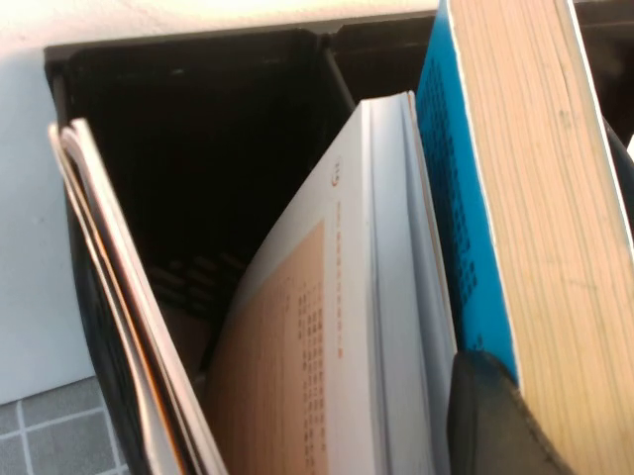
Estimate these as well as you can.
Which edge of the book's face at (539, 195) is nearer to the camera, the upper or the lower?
The lower edge.
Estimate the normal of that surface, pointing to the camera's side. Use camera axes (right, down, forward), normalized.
(-0.05, -0.37, -0.93)
